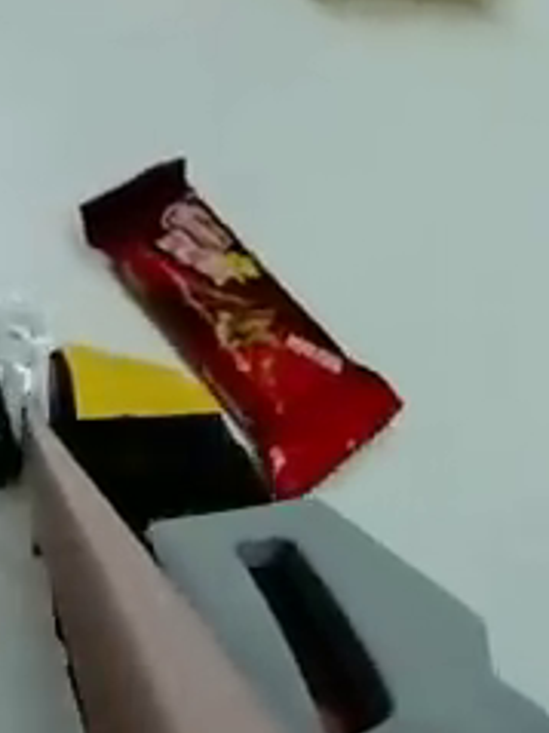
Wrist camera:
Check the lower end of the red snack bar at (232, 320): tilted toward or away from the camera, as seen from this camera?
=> Toward the camera
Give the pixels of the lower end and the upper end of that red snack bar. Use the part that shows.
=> (347, 458) and (113, 180)
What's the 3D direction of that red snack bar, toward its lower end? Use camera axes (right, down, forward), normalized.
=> [0.64, 0.76, -0.13]
